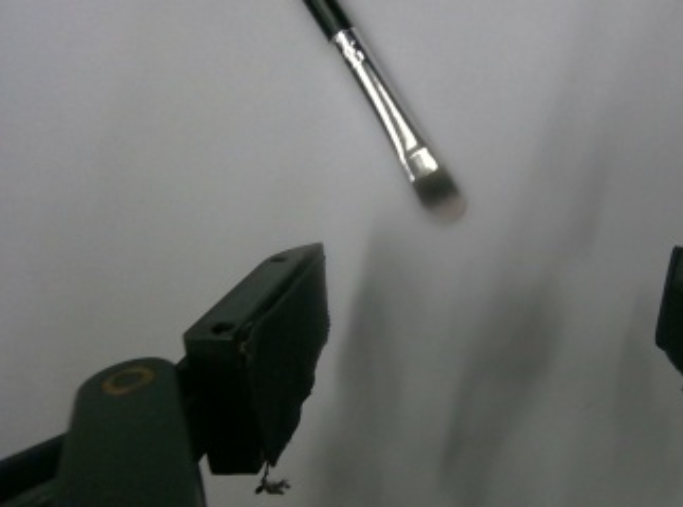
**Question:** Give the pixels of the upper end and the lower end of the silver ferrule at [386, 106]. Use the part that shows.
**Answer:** [342, 31] and [426, 174]

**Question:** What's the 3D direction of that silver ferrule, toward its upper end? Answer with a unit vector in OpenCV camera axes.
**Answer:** x=-0.53, y=-0.85, z=-0.03

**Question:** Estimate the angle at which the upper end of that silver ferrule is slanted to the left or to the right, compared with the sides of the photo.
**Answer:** 31 degrees left.

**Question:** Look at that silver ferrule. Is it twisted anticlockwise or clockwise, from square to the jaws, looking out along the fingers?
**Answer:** Anticlockwise.

